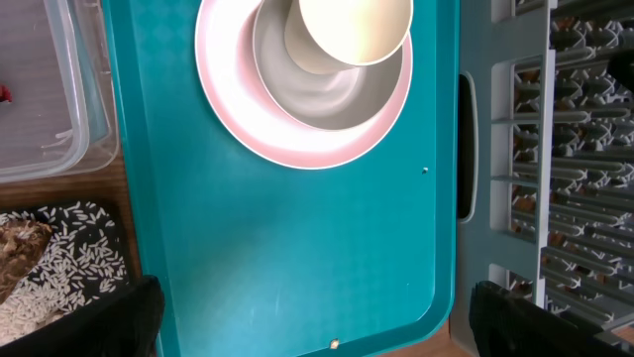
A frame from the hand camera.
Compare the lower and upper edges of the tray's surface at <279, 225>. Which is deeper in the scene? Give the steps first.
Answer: Normal (right, down, forward): x=0.31, y=0.14, z=-0.94
Result: the lower edge
